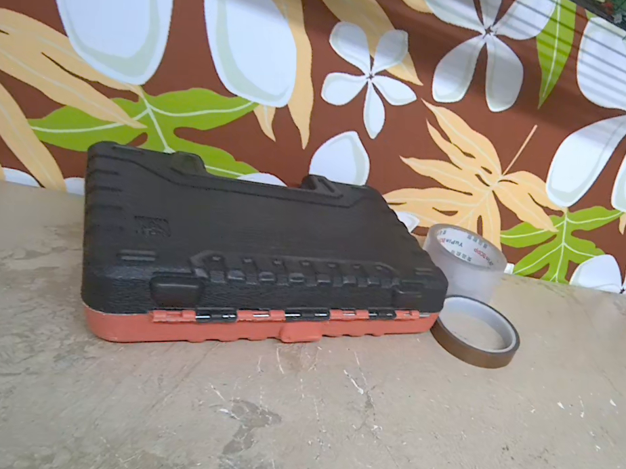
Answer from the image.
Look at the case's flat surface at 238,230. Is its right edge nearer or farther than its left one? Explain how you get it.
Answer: Normal (right, down, forward): [0.21, -0.87, -0.44]
Result: farther
